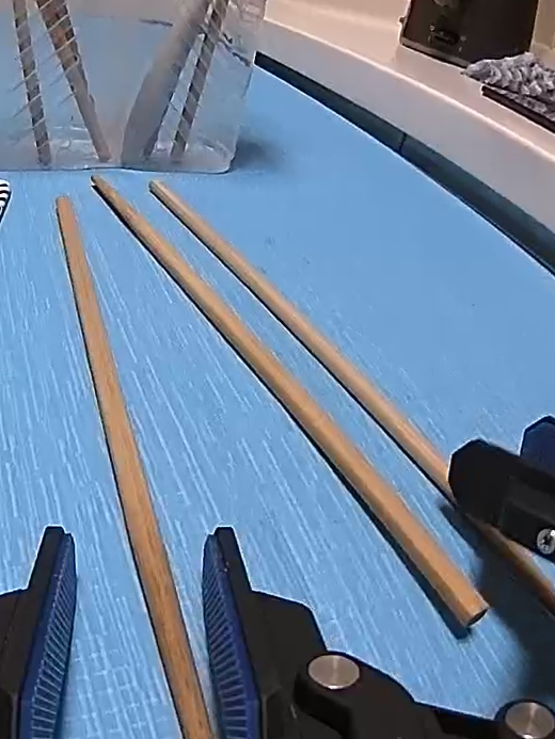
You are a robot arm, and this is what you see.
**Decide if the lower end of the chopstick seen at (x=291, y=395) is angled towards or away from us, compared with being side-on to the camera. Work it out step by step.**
Ends: lower (x=476, y=620); upper (x=94, y=179)
Axis, upper to lower (right, down, forward): [0.52, 0.58, -0.62]
Result: Towards

